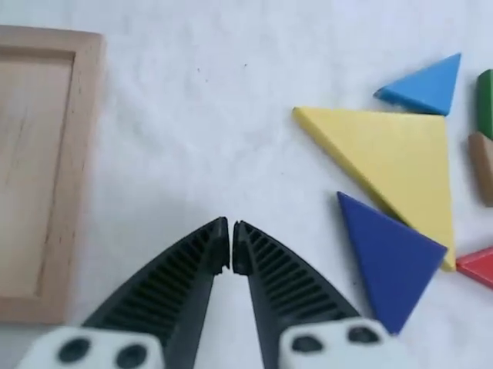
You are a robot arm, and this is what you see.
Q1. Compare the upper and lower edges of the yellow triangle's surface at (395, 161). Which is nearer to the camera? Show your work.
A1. Normal (right, down, forward): x=0.04, y=-0.20, z=-0.98
Result: The lower edge.

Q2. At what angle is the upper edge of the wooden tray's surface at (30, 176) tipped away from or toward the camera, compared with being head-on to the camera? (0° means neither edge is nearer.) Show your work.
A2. Normal (right, down, forward): x=0.04, y=-0.20, z=-0.98
Result: Away from the camera by 15 deg.

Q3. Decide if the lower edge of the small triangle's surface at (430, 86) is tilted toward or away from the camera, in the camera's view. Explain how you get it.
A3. Normal (right, down, forward): x=0.06, y=-0.26, z=-0.96
Result: Toward the camera.

